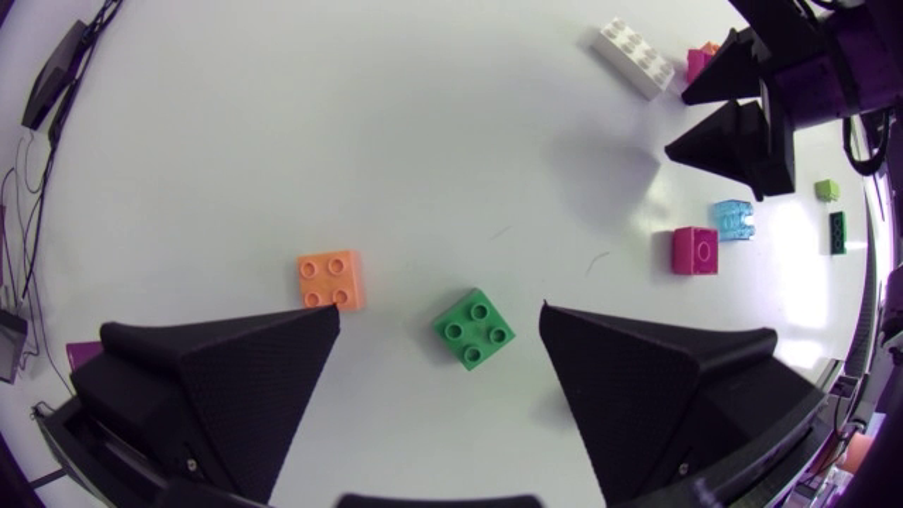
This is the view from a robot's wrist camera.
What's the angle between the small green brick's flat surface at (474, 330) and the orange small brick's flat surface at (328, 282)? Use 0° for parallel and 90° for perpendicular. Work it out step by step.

Normal (right, down, forward): (0.04, -0.03, -1.00)
Other normal: (0.04, 0.06, -1.00)
Result: 5°

